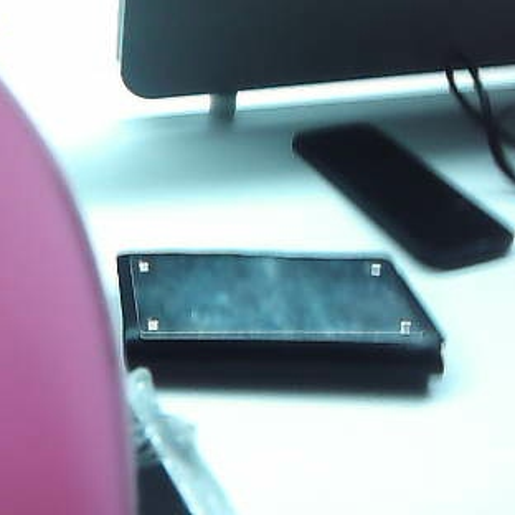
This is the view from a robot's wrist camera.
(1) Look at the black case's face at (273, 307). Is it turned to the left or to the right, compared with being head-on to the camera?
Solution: right
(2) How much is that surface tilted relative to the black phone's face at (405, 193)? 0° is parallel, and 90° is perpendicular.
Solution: 3°
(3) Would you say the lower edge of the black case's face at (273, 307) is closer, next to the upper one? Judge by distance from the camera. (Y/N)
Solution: Y
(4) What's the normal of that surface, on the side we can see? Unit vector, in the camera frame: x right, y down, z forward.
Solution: [0.15, -0.74, -0.65]
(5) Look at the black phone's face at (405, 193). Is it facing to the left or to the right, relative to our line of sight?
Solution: right
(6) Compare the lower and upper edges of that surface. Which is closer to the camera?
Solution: lower
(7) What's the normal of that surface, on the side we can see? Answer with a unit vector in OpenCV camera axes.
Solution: [0.11, -0.77, -0.62]
